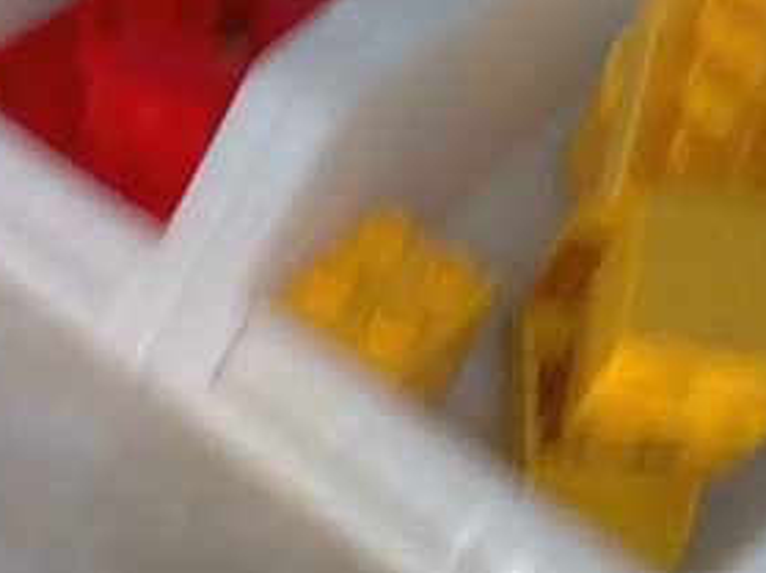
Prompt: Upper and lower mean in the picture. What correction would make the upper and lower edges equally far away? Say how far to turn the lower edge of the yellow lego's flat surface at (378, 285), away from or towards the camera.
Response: Turn it 33 deg away from the camera

